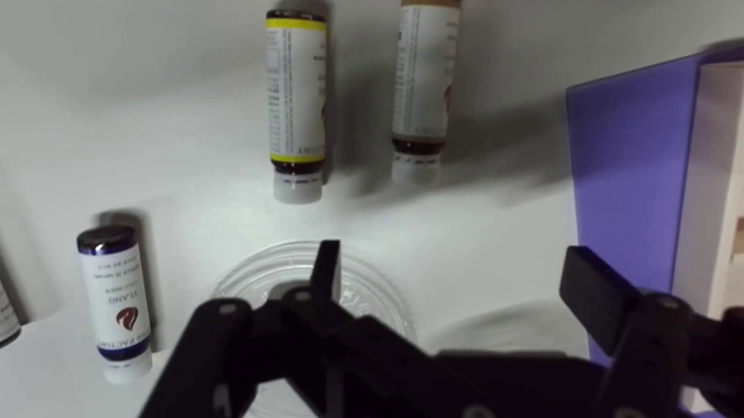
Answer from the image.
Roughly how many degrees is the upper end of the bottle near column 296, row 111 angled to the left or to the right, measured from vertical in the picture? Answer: To the left by 2°.
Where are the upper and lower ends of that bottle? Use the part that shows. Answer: column 292, row 10 and column 300, row 203
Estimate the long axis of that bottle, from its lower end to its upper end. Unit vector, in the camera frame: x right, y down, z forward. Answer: (0.02, -0.94, -0.35)
